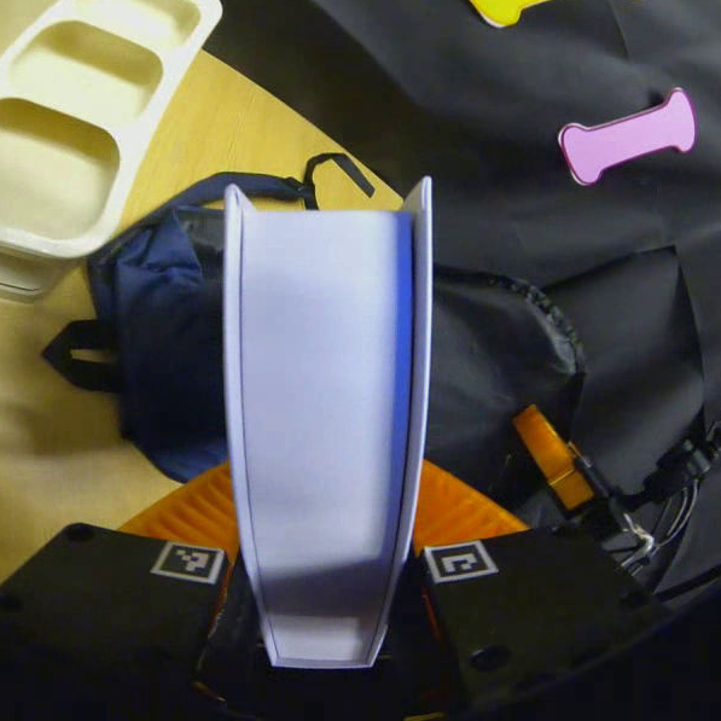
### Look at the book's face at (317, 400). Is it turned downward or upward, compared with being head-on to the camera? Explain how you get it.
Normal (right, down, forward): (0.16, 0.17, -0.97)
Result: down

